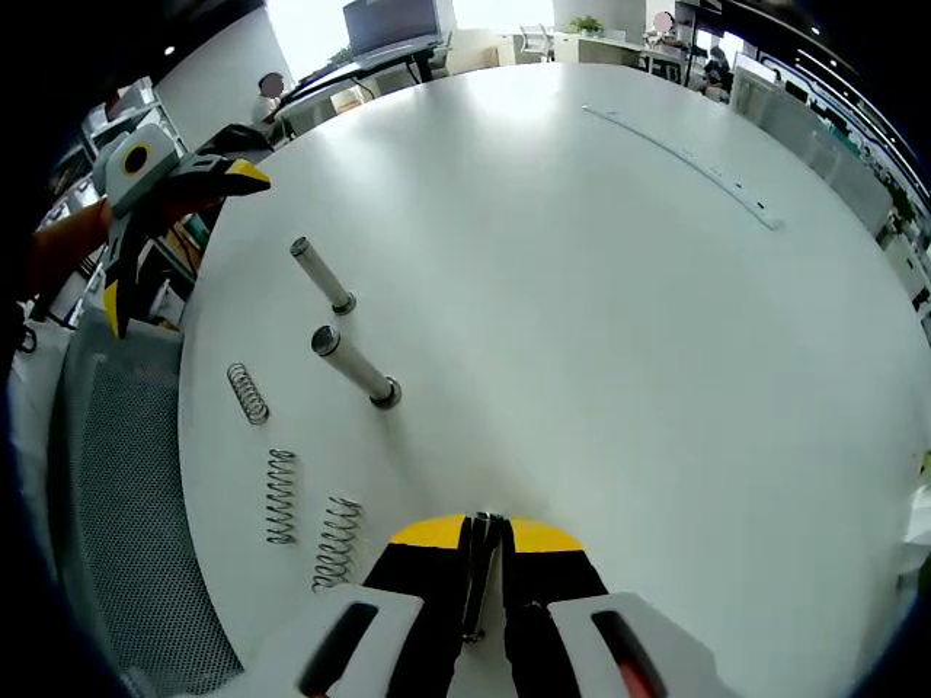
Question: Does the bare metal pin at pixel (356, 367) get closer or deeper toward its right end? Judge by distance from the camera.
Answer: deeper

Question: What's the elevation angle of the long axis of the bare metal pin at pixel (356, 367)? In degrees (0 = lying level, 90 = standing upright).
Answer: 90°

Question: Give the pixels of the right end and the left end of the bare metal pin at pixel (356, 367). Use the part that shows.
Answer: (397, 402) and (316, 331)

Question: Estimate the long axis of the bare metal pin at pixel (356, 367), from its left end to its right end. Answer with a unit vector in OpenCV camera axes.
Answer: [0.17, 0.46, 0.87]

